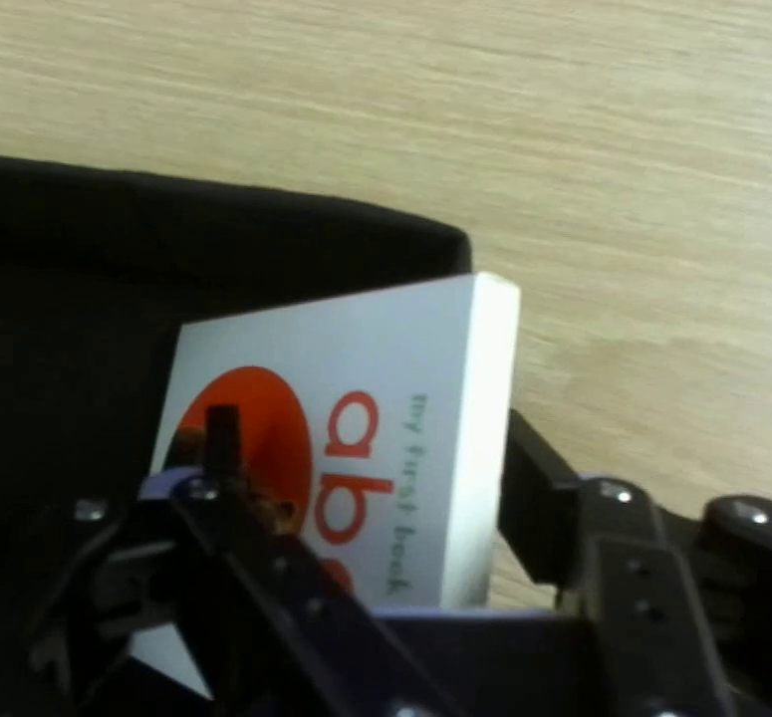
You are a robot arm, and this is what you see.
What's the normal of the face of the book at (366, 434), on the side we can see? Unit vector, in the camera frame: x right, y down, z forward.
[-0.65, -0.29, -0.71]
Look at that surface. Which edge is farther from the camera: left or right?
the left edge
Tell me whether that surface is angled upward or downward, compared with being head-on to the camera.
upward
